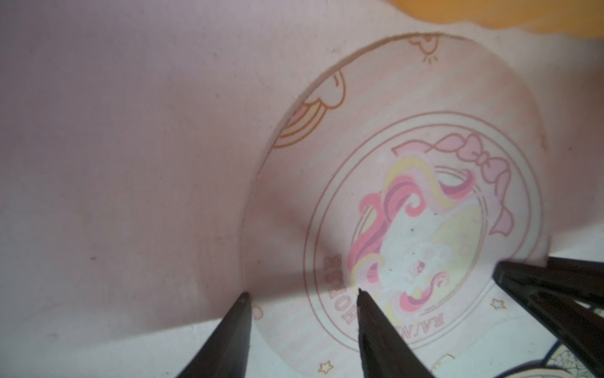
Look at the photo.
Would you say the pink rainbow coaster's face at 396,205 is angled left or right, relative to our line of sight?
right
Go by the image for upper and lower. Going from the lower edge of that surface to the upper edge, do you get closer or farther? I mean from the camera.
closer
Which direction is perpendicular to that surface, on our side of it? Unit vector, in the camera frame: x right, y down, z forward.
(0.21, 0.28, -0.94)
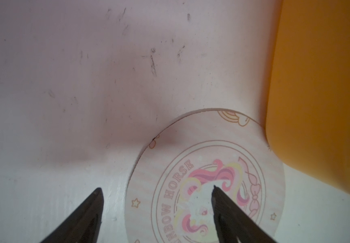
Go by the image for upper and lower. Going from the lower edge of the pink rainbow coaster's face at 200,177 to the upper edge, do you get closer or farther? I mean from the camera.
closer
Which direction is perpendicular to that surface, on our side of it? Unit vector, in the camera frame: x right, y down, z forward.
(0.30, 0.10, -0.95)
